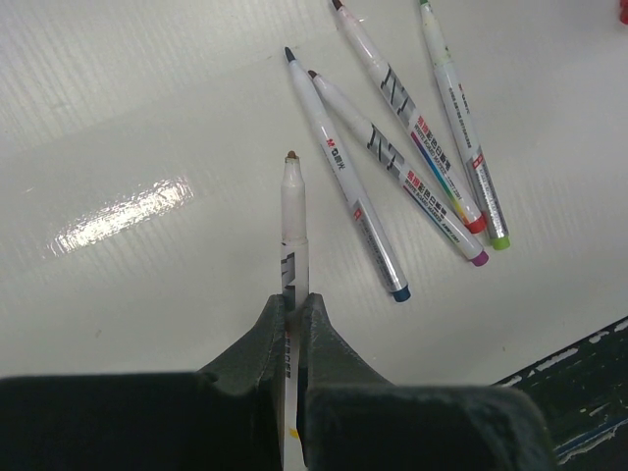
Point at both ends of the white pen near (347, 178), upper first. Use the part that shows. (286, 47) and (404, 300)
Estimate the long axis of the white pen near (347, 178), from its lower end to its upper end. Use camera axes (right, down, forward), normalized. [-0.44, -0.88, -0.17]
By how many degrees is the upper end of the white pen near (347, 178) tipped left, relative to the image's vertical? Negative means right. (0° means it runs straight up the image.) 25
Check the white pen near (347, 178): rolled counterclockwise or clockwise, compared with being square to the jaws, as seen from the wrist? counterclockwise
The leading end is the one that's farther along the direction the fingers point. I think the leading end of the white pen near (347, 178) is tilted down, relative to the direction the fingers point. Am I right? no
